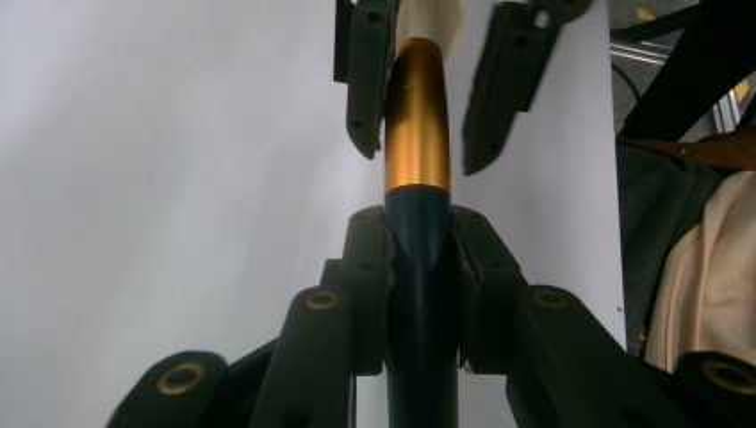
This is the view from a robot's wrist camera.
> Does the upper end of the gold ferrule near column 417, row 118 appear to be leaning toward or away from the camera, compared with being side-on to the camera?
Away.
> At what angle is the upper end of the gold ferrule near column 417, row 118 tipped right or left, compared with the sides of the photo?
0°.
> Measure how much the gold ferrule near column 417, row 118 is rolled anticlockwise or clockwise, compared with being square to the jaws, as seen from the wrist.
3° clockwise.
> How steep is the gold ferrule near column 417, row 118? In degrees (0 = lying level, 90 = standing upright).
3°.
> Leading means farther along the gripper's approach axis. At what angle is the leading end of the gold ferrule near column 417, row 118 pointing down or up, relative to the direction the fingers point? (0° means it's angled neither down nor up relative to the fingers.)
53° up.
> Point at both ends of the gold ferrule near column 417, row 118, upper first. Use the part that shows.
column 417, row 38 and column 417, row 191
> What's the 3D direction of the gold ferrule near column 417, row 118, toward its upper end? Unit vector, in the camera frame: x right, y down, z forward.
x=0.04, y=-0.94, z=0.33
